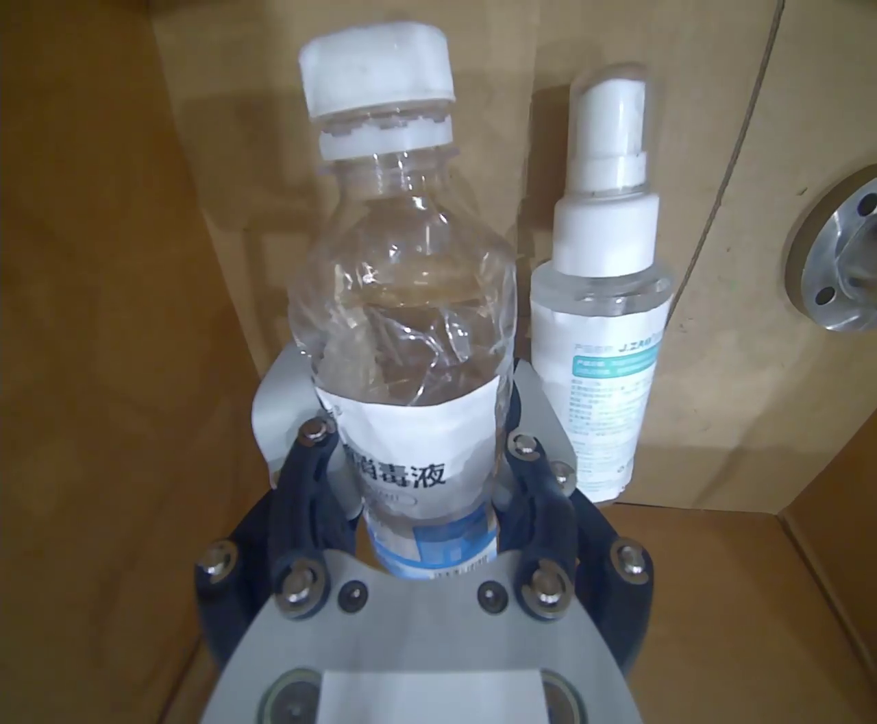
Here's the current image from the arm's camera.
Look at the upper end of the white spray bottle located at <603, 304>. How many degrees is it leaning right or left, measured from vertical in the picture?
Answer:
right by 2°
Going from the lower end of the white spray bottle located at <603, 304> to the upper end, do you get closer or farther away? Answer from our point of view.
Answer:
closer
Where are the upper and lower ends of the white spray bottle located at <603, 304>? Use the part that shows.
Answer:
<604, 76> and <593, 501>
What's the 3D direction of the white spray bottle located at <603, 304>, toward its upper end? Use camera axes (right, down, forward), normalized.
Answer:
x=-0.14, y=-0.93, z=-0.35
